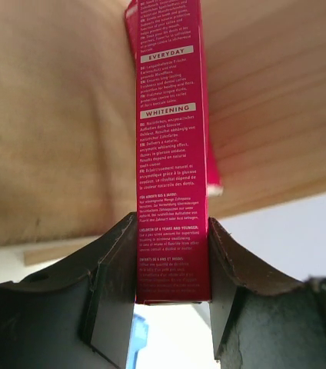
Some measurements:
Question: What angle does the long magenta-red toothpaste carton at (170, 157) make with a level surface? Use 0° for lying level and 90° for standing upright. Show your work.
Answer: Ends: upper (166, 0); lower (174, 302)
Axis, lower to upper (right, down, forward): x=-0.02, y=-0.97, z=0.22
Up: x=0.83, y=-0.28, z=-0.49
Result: 8°

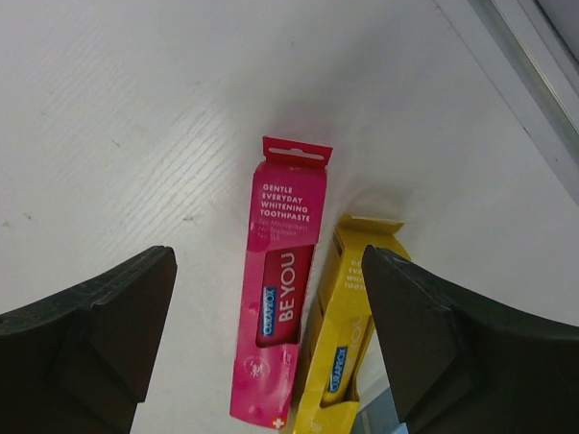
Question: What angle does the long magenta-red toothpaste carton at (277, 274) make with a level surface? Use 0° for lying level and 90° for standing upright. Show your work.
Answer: Ends: upper (293, 140); lower (259, 425)
Axis, lower to upper (right, down, forward): x=0.12, y=-0.94, z=-0.31
Up: x=-0.01, y=0.32, z=-0.95
Result: 1°

